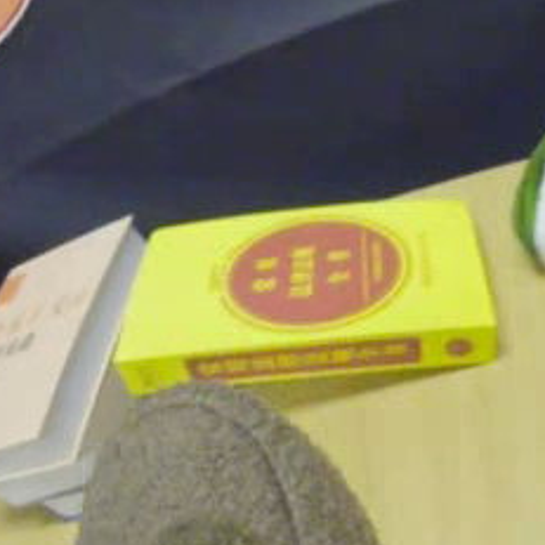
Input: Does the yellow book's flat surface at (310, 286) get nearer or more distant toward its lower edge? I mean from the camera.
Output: nearer
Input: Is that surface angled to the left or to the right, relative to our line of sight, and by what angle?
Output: 11° left
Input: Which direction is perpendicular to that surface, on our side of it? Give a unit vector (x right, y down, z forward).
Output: [-0.16, -0.76, -0.63]
